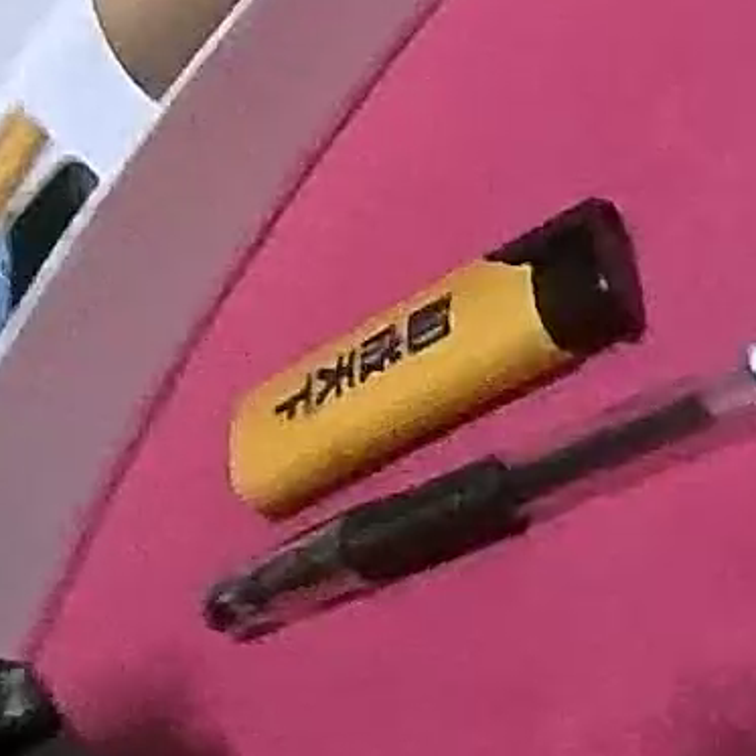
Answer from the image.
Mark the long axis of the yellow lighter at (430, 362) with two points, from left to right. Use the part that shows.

(228, 477) and (638, 253)

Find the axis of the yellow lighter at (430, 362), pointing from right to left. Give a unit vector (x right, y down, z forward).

(-0.77, 0.40, 0.50)

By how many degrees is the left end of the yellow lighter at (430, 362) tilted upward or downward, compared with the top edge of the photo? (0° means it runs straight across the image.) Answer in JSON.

{"direction": "down", "degrees": 29}

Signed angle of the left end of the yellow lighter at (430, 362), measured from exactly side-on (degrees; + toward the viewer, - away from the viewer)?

-28

